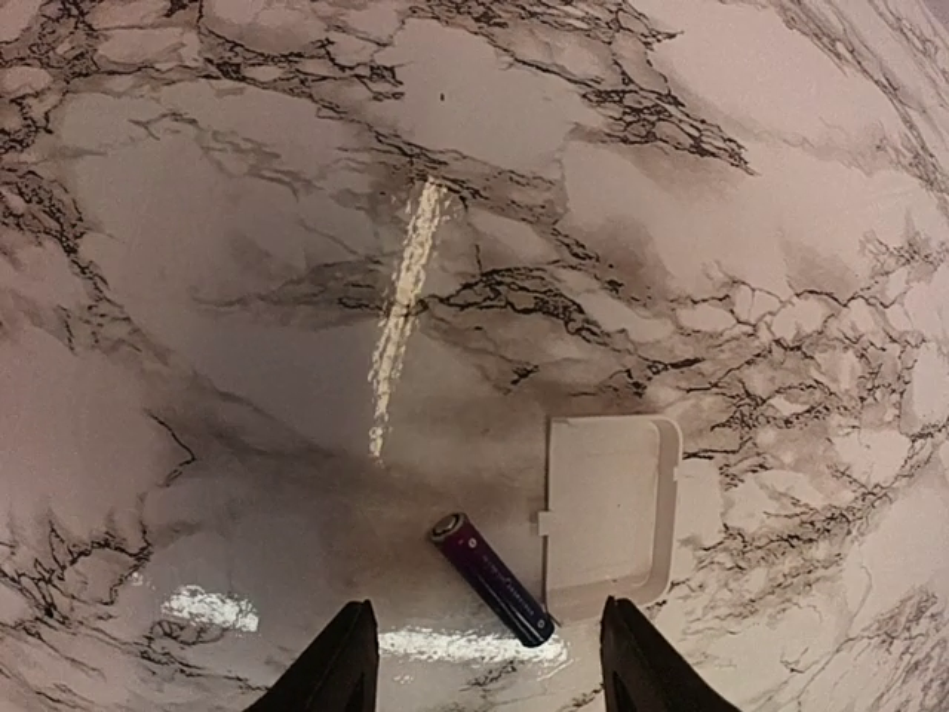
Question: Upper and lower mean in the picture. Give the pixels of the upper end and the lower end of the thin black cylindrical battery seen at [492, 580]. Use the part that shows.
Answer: [441, 519] and [545, 641]

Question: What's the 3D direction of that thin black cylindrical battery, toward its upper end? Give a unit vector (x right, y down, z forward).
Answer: x=-0.56, y=-0.82, z=-0.14

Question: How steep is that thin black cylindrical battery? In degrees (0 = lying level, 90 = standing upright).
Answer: 1 degree

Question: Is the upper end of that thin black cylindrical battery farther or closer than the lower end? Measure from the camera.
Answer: Closer

